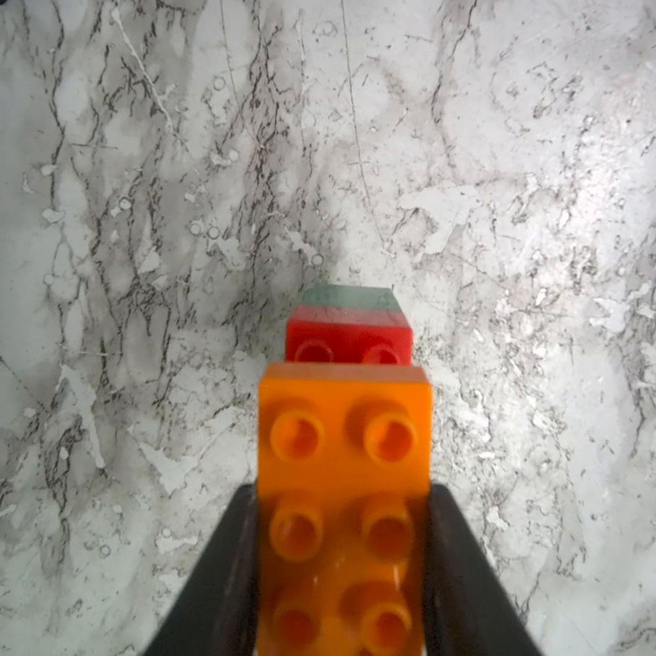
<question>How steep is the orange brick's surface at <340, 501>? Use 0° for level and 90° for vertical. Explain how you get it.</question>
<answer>Normal (right, down, forward): [-0.02, 0.18, -0.98]
Up: [0.01, 0.29, -0.96]
Result: 6 deg</answer>
